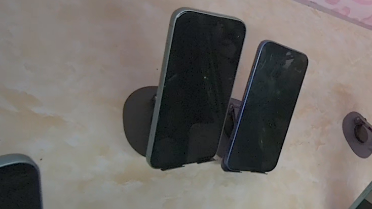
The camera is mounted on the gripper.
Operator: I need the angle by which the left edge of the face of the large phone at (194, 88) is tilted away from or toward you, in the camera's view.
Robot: 29 degrees toward
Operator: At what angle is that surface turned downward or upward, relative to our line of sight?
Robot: 27 degrees down
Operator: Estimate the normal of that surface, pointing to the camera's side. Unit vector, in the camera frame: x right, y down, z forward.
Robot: x=0.43, y=0.43, z=-0.80
